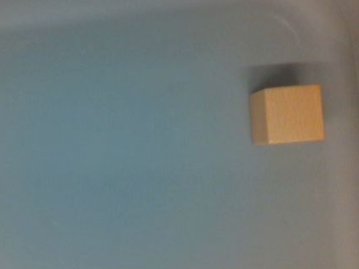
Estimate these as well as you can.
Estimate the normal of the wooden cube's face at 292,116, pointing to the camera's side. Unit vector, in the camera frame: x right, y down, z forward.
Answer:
x=0.16, y=-0.03, z=-0.99
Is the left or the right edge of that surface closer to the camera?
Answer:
the left edge
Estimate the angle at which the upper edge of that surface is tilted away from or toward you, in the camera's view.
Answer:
4 deg away from me
